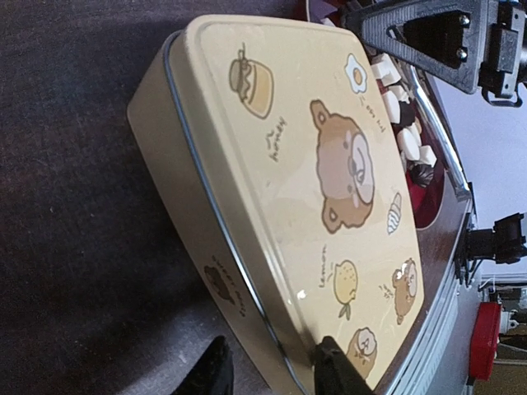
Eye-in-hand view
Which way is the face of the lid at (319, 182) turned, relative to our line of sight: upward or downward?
Up.
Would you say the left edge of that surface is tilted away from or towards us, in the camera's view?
Towards.
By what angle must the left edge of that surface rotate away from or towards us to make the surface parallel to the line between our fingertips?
Turn it 41 deg away from us.
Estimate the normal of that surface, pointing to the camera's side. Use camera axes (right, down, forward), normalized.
x=0.63, y=-0.07, z=-0.78
